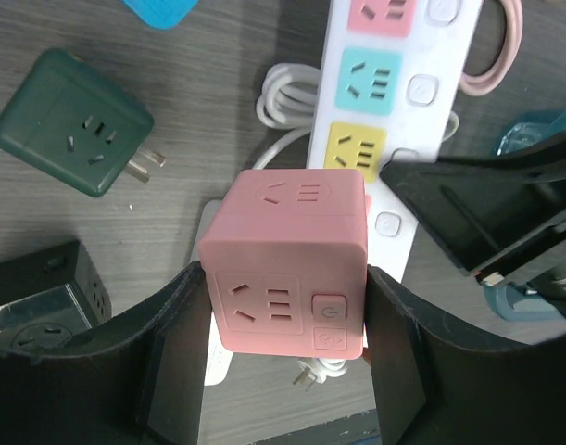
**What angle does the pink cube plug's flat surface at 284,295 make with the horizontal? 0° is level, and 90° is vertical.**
34 degrees

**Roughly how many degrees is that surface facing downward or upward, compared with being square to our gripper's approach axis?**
Upward by 20 degrees

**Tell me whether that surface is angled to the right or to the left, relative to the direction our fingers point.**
To the left

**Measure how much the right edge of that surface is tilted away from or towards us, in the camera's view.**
Towards us by 13 degrees

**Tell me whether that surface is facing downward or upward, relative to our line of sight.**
Downward

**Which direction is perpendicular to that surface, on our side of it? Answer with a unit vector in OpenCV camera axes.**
[-0.17, 0.49, -0.85]

